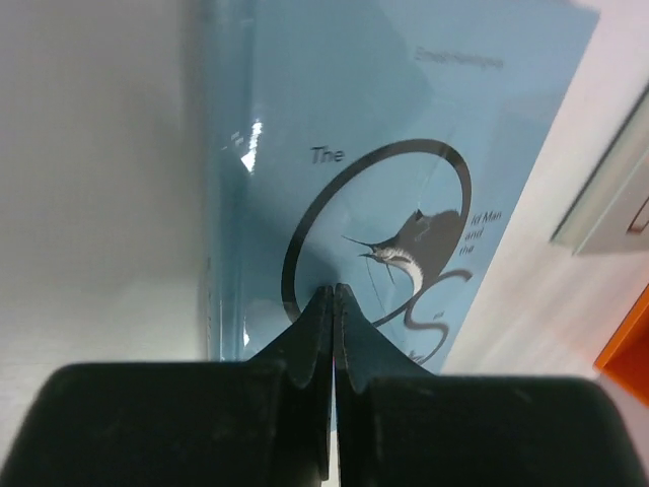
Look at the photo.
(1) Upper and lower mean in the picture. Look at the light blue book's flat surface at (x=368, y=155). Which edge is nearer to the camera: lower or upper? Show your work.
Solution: Normal (right, down, forward): (0.52, 0.52, -0.68)
Result: the upper edge
